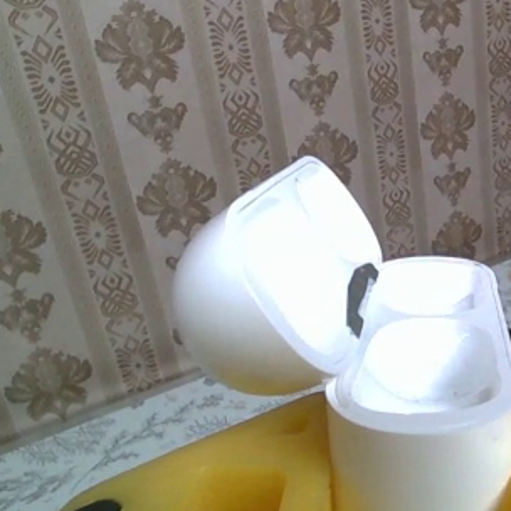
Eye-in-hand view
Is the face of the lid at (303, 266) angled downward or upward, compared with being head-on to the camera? Upward
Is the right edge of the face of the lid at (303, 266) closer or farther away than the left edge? Farther away
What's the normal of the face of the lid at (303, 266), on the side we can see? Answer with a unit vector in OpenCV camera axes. [0.78, -0.51, -0.36]
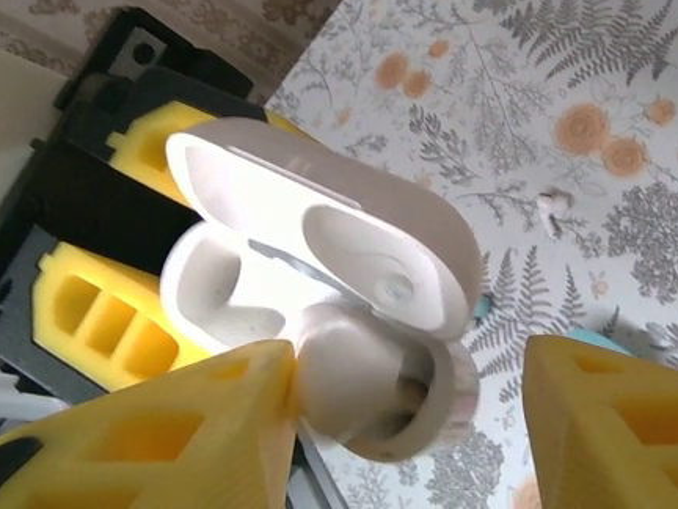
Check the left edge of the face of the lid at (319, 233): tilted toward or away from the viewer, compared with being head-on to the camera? Away from the viewer
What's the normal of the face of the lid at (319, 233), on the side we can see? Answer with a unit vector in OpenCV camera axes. [-0.62, 0.61, -0.50]
